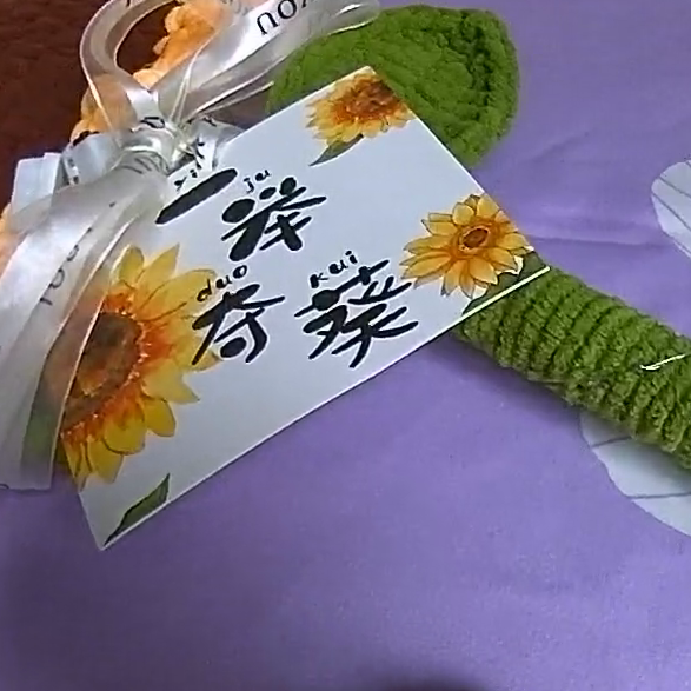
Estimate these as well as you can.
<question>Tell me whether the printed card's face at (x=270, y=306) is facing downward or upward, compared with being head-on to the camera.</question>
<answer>Up</answer>
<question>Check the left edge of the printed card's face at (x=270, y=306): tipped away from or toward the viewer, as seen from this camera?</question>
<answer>Away</answer>
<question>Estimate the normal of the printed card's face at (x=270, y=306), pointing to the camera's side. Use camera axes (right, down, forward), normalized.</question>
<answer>[-0.30, -0.48, -0.82]</answer>
